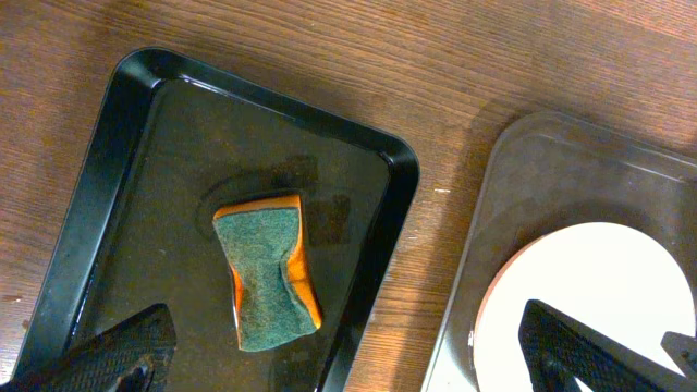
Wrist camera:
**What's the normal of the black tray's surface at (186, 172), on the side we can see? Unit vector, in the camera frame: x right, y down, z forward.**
x=0.15, y=0.06, z=-0.99

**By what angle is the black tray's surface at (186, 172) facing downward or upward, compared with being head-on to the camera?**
0 degrees

